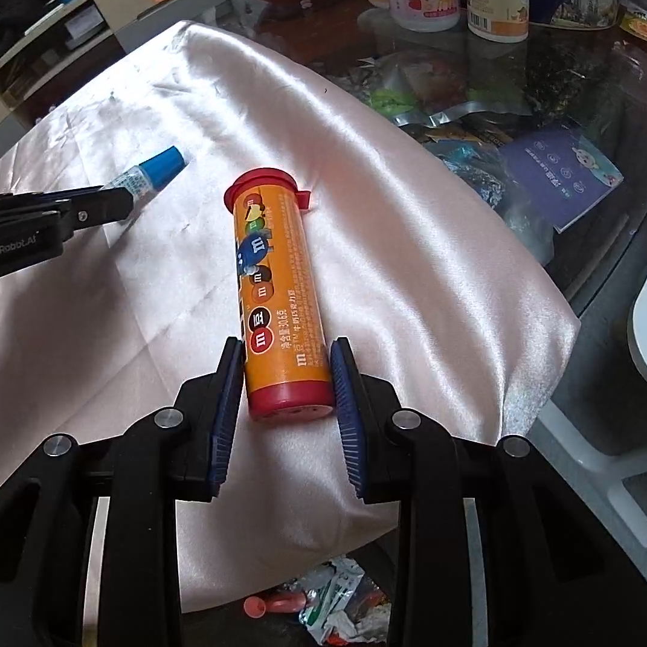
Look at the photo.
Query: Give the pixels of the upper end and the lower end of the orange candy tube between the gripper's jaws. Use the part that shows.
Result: (x=261, y=167) and (x=299, y=422)
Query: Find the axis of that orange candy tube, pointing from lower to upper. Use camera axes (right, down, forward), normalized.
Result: (-0.19, -0.88, 0.43)
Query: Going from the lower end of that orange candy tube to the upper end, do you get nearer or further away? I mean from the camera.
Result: further away
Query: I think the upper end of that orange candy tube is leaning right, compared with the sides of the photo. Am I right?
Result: no
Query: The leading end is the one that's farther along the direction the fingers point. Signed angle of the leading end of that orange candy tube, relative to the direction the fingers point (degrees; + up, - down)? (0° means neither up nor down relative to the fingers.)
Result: 39
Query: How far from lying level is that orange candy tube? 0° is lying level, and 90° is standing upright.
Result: 2 degrees
